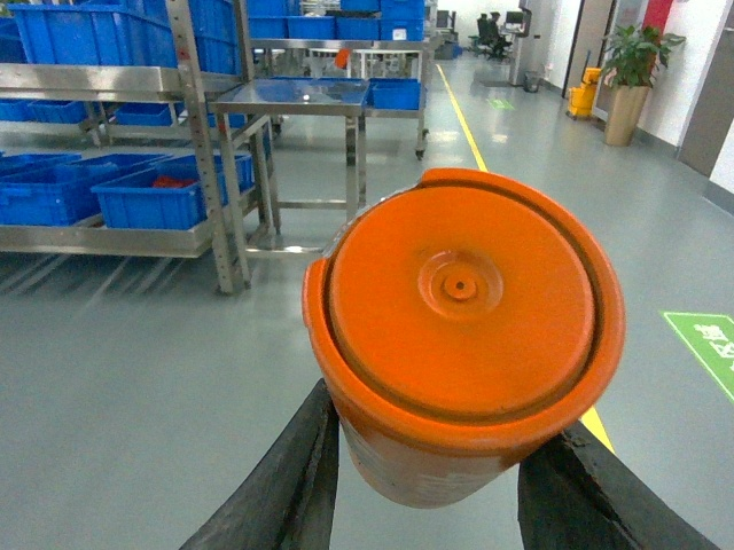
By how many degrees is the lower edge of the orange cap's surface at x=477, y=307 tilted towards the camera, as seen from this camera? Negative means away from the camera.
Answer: 16
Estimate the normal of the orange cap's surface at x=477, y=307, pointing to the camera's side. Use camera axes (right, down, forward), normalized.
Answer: (0.00, -0.34, -0.94)
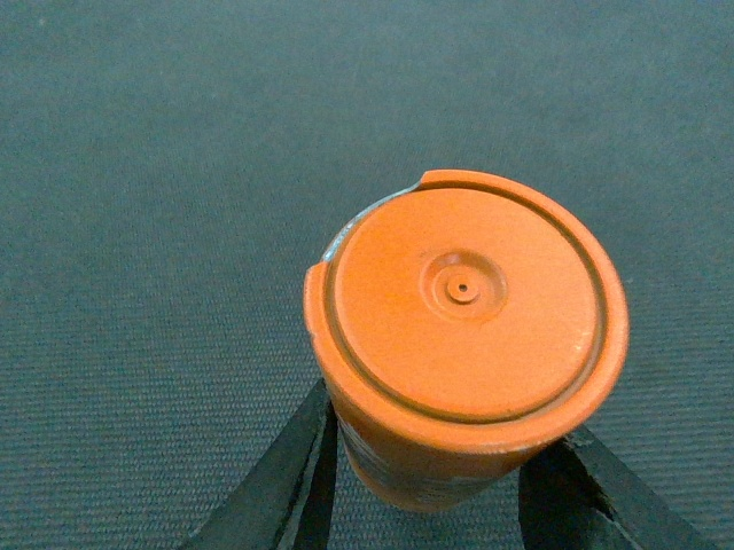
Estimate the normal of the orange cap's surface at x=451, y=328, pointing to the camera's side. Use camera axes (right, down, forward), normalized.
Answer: (-0.02, -0.45, -0.89)
